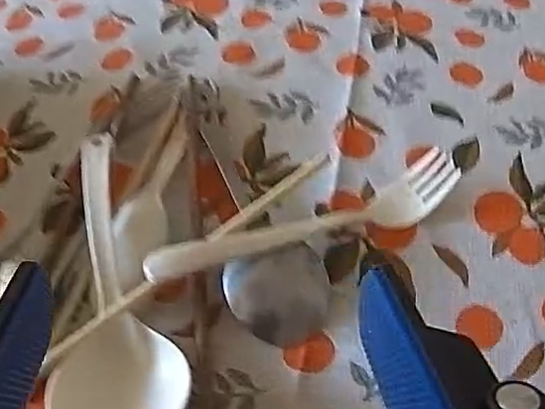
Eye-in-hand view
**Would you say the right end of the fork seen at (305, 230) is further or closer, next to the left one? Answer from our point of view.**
further

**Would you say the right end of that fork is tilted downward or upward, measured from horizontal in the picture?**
upward

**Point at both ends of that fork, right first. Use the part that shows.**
(464, 185) and (143, 268)

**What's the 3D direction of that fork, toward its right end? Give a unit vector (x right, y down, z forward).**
[0.88, -0.20, 0.43]

